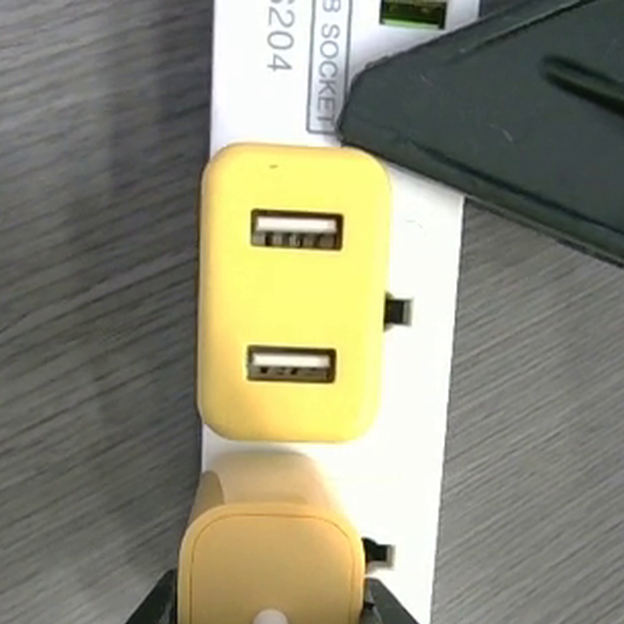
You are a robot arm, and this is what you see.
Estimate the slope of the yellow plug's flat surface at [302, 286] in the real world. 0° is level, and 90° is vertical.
23°.

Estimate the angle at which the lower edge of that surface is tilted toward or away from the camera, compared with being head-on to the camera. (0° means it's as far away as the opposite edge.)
0°.

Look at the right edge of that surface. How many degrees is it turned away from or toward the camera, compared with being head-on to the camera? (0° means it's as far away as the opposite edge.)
6° away from the camera.

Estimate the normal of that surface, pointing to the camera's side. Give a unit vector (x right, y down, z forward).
[0.12, 0.04, -0.99]

